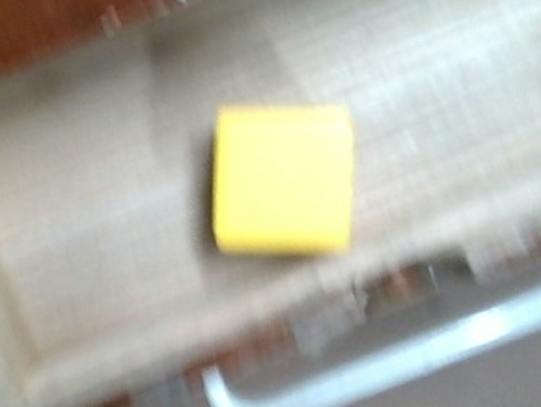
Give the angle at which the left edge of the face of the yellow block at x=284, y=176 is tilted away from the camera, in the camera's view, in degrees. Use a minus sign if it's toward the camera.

-4

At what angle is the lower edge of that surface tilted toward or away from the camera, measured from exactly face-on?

Toward by 4 degrees

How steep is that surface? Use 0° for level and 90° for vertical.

2 degrees

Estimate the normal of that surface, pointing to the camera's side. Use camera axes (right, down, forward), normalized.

[0.05, -0.04, -1.00]

